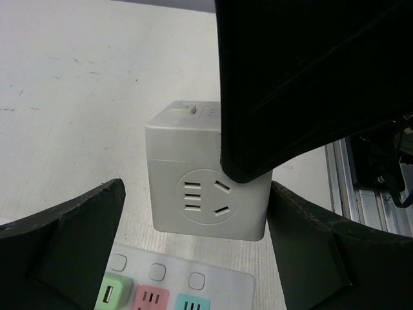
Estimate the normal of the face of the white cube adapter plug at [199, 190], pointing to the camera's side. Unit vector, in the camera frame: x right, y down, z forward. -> (-0.12, 0.41, -0.91)
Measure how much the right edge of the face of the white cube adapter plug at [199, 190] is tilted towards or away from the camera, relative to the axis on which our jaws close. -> 7 degrees towards the camera.
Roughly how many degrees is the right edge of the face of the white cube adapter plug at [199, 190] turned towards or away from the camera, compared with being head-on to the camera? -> 10 degrees towards the camera.
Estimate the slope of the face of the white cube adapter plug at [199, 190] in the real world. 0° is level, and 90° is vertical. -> 52 degrees.
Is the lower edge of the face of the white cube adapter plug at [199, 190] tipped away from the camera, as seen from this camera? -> Yes.
